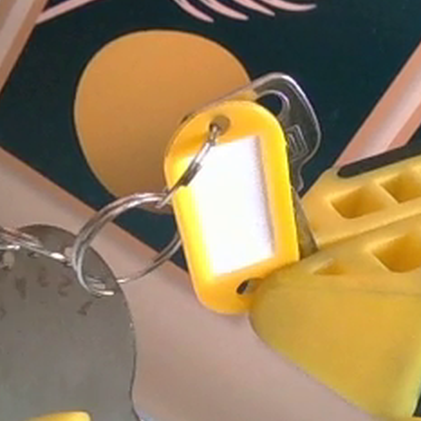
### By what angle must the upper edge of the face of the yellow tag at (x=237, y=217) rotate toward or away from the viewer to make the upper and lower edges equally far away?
turn it 37 degrees away from the viewer

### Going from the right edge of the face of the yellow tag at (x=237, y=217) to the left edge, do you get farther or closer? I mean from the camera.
closer

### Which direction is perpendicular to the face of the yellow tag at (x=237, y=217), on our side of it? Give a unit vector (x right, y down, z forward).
(0.30, 0.56, -0.77)

